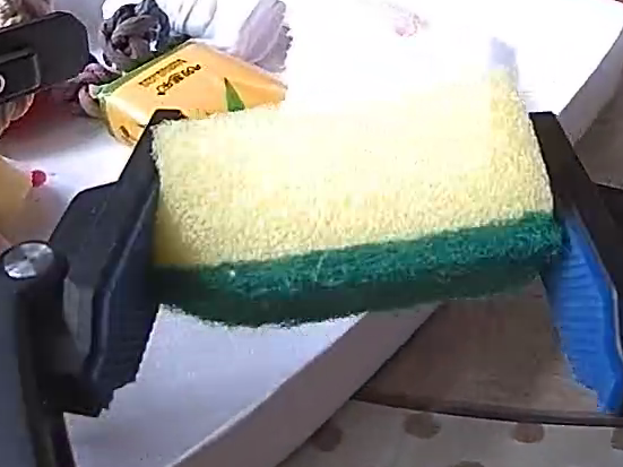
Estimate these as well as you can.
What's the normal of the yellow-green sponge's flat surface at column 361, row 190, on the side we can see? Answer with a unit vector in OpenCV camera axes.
x=-0.20, y=-0.34, z=-0.92
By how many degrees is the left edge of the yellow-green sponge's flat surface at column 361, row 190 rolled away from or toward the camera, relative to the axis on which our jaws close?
Away by 9 deg.
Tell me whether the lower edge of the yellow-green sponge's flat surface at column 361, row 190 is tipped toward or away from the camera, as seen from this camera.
Toward.
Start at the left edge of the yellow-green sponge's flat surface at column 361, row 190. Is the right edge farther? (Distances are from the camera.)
No.
